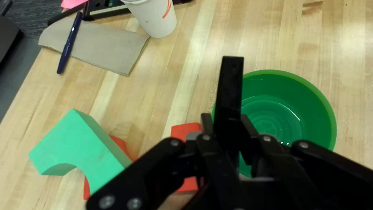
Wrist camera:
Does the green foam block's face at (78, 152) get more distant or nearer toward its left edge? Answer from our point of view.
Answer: more distant
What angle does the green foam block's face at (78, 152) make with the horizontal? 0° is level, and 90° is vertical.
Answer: 0 deg
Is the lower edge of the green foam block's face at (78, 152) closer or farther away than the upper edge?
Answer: closer
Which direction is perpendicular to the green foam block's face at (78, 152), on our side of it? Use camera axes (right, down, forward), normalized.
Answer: x=-0.24, y=-0.34, z=-0.91
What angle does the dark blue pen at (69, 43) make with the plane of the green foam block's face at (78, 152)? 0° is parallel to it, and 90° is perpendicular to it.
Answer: 0 deg
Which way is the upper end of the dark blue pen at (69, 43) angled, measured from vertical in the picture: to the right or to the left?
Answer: to the right
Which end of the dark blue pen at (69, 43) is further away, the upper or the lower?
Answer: the upper end
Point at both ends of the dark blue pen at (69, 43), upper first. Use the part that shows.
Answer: (80, 11) and (58, 74)
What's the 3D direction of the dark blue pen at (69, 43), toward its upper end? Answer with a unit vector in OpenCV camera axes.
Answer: x=0.12, y=-0.94, z=0.32
